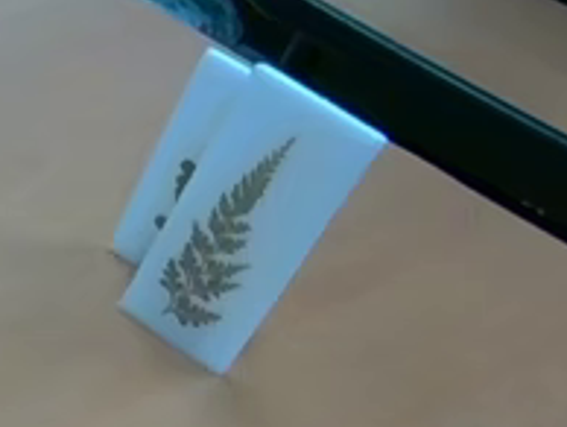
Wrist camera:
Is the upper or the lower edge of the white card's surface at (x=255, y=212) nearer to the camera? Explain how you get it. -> Normal (right, down, forward): [-0.39, 0.25, -0.88]
Result: upper
